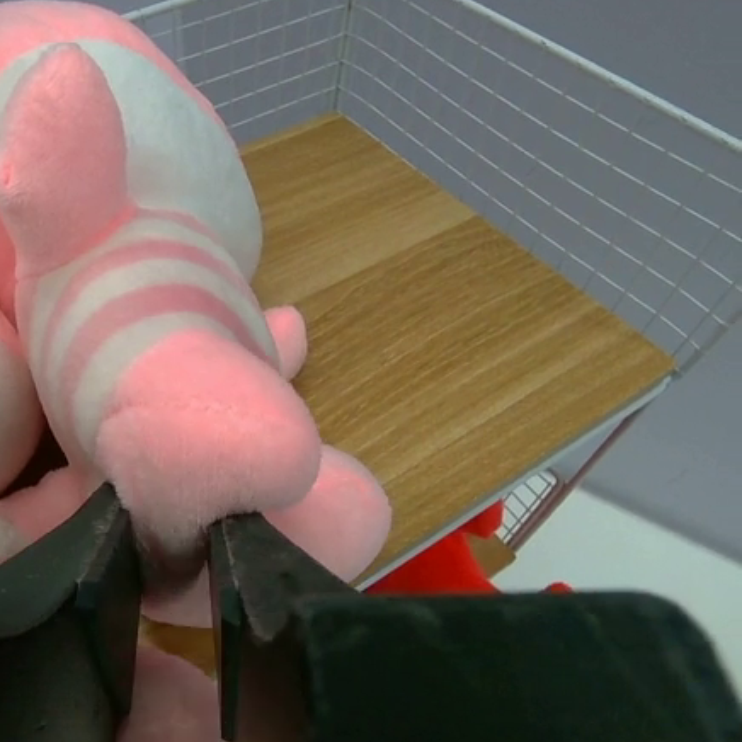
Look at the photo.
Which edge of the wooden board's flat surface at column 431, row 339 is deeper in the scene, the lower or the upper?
the upper edge
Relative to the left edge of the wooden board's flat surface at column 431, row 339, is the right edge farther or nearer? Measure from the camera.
farther
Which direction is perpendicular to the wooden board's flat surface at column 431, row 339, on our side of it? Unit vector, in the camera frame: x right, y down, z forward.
x=0.19, y=-0.62, z=-0.76
